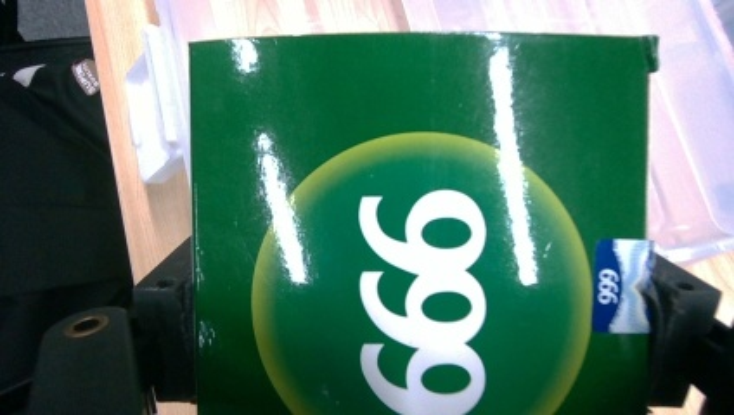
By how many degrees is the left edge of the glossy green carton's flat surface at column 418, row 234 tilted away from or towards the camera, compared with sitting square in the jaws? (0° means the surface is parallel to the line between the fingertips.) 0°
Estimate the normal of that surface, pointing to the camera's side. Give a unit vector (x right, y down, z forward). (0.00, 0.03, -1.00)
